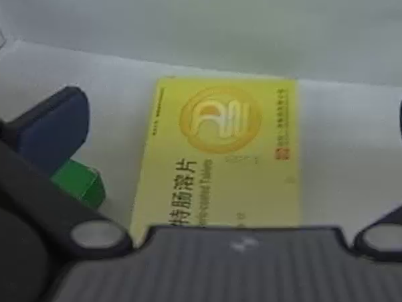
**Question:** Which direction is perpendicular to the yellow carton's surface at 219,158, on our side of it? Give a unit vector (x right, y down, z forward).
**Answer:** [-0.10, -0.47, -0.88]

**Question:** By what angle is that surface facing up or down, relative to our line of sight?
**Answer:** 27 deg up.

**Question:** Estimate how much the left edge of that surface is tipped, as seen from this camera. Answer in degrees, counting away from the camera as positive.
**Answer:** 5

